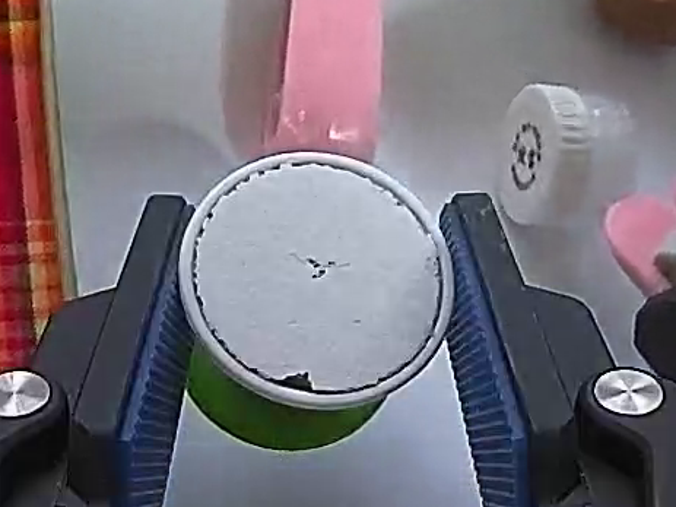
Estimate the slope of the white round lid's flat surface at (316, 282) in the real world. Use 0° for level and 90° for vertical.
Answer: 3 degrees
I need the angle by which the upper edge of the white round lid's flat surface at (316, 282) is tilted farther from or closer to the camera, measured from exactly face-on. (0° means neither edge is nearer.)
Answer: farther by 20 degrees
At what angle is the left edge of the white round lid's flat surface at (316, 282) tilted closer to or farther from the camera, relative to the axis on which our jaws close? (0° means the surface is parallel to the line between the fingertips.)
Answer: closer by 9 degrees
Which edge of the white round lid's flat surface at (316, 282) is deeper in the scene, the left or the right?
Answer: right
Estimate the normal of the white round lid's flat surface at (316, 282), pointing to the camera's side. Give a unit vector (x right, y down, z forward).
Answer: x=0.20, y=-0.36, z=-0.91
